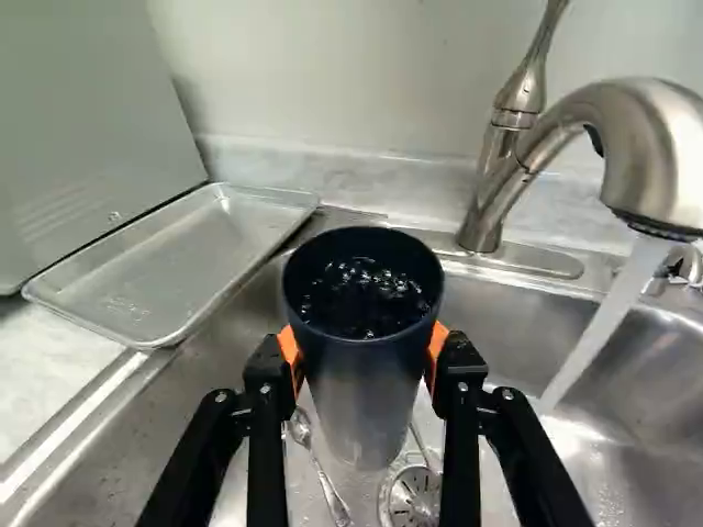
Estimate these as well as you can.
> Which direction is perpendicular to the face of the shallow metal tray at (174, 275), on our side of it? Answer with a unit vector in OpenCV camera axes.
x=-0.05, y=-0.79, z=-0.61
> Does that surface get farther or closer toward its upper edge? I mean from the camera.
farther
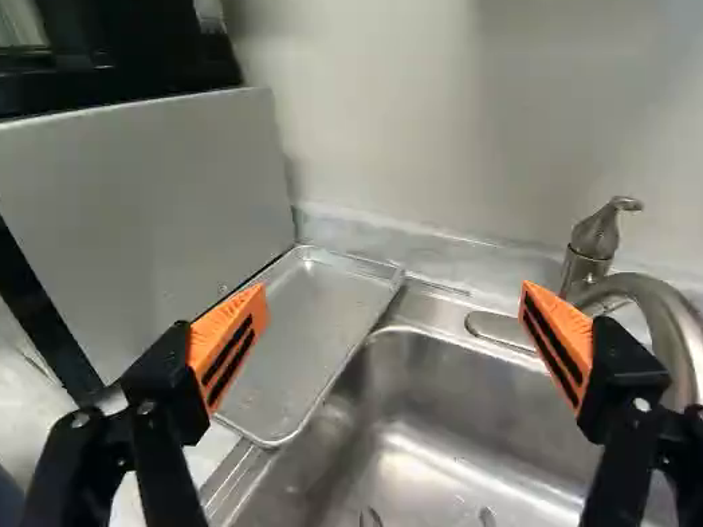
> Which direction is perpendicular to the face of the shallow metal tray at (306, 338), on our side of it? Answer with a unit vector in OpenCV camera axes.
x=-0.07, y=-0.83, z=-0.56
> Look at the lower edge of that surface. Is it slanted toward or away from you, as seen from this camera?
toward
